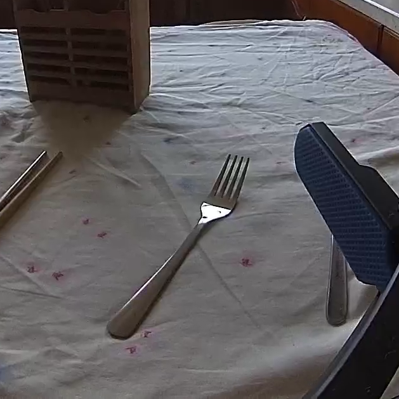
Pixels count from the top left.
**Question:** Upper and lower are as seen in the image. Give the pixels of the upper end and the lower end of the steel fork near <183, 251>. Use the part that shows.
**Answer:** <247, 157> and <111, 337>

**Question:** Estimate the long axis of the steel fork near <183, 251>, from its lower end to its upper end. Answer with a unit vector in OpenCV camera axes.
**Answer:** (0.42, -0.59, 0.69)

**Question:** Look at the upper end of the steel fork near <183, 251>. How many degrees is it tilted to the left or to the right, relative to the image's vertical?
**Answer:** Right by 37 degrees

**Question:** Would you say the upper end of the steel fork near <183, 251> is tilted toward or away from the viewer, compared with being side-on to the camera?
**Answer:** Away

